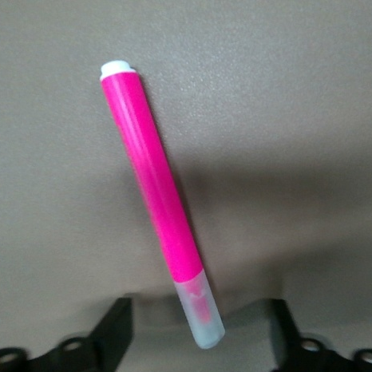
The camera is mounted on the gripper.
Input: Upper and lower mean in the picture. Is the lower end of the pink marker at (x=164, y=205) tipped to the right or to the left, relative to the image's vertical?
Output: Right.
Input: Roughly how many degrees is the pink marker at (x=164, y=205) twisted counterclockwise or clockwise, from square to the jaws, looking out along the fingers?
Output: 16° CCW.
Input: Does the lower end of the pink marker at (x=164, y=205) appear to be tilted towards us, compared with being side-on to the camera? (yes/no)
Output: No.
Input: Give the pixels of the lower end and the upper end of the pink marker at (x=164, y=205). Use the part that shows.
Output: (x=215, y=345) and (x=113, y=60)
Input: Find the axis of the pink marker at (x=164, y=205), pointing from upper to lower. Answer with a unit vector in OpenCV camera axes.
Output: (0.31, 0.94, 0.16)
